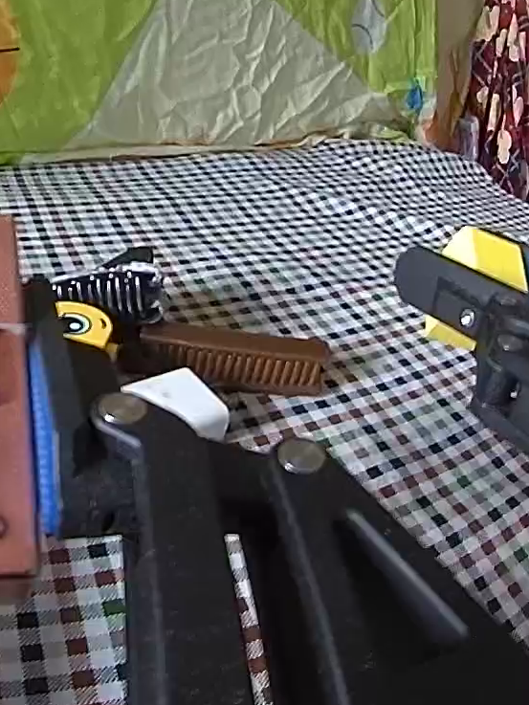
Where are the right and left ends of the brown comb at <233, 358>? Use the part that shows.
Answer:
<326, 376> and <140, 337>
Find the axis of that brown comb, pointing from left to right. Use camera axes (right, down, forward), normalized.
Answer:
[0.96, 0.22, 0.20]
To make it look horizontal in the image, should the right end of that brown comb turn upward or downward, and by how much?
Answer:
Turn it 12° up.
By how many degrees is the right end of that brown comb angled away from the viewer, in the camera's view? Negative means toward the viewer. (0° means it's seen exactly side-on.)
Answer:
9
